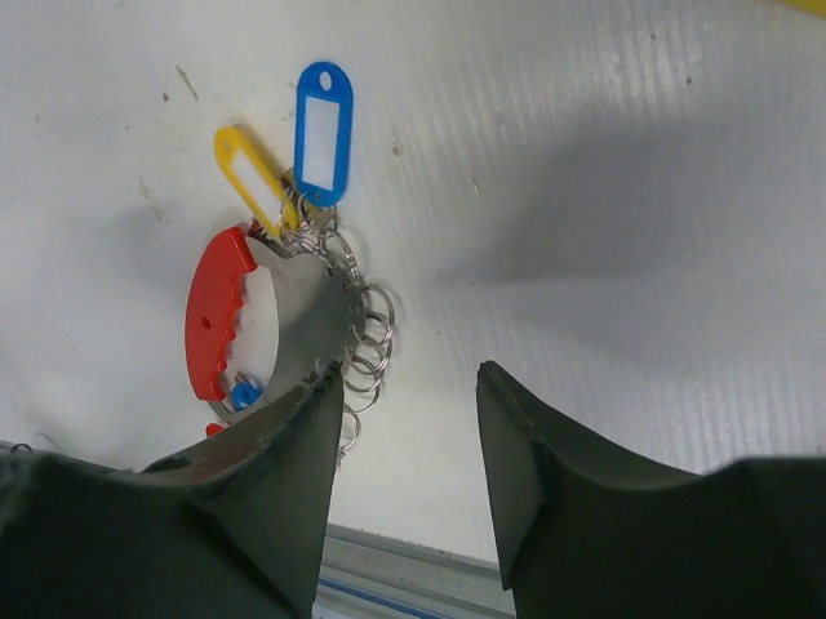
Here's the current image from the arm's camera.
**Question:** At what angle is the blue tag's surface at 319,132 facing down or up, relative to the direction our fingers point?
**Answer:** 26 degrees up

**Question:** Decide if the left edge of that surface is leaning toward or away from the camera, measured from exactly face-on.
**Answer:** away from the camera

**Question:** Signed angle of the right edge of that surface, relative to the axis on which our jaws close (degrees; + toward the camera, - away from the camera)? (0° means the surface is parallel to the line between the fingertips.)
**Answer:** 31

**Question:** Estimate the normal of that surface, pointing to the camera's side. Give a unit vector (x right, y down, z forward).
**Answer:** (-0.52, 0.35, -0.78)

